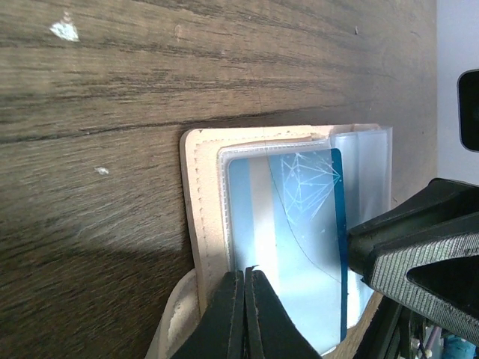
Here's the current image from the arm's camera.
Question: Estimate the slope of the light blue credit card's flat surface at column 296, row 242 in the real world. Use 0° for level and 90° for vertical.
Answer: 18°

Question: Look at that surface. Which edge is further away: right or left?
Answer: the right edge

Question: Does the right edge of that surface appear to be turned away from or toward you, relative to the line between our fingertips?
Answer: away from me

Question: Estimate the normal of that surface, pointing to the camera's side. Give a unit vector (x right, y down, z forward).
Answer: [0.53, 0.04, -0.85]

